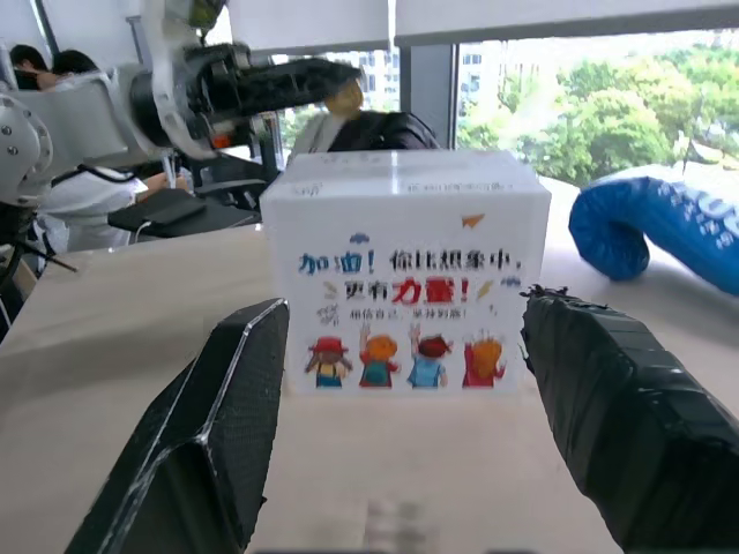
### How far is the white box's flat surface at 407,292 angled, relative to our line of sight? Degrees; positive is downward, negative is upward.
24

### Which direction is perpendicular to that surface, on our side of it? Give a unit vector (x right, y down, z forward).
[-0.11, 0.37, -0.92]

